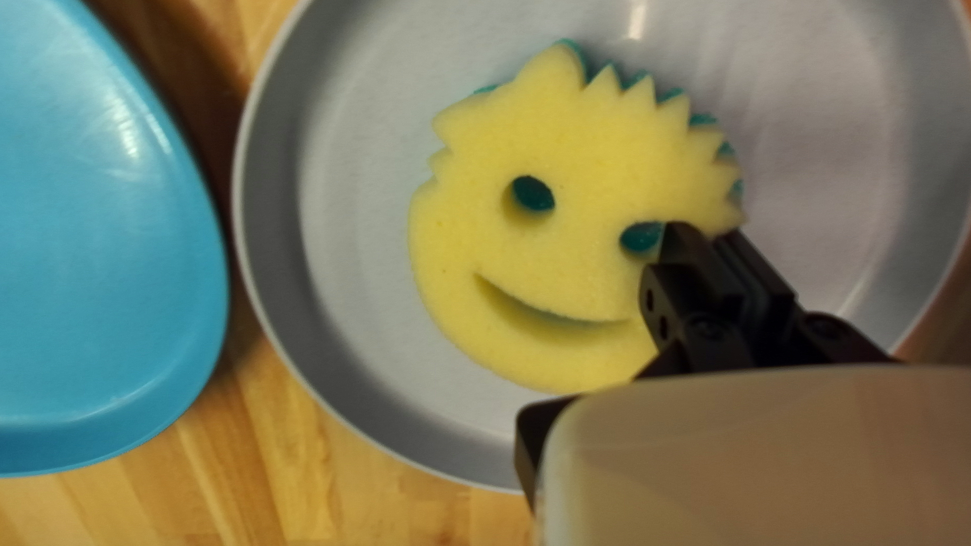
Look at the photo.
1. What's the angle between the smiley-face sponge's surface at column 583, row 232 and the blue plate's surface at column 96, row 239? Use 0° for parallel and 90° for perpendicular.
16°.
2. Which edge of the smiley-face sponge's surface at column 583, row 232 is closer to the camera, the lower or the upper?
Upper.
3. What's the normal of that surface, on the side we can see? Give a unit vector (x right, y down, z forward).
(-0.20, 0.36, -0.91)
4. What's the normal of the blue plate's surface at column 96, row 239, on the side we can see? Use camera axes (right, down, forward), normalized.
(0.03, 0.52, -0.85)
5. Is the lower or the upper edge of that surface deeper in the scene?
Lower.
